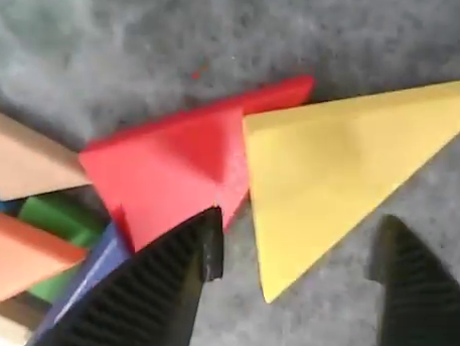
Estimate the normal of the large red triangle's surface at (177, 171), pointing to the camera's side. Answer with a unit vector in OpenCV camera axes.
x=-0.08, y=0.47, z=-0.88
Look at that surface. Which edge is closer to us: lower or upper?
Upper.
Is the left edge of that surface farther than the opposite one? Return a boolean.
True
